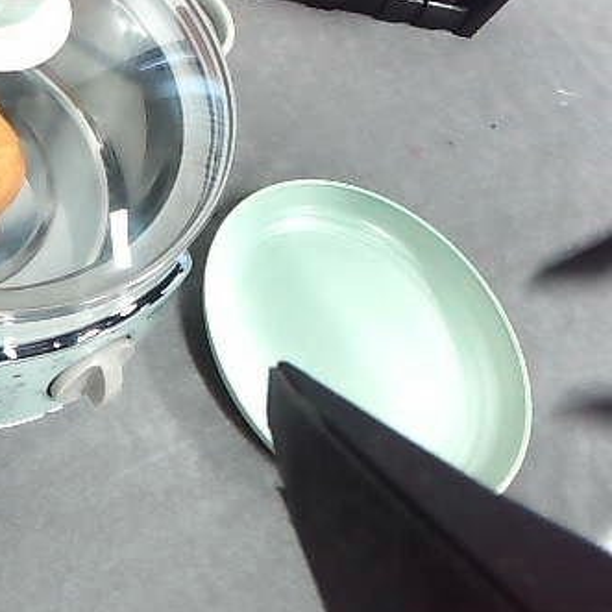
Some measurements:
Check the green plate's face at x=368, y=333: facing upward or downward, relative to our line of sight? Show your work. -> Normal (right, down, forward): x=0.51, y=-0.43, z=-0.74
Result: Up
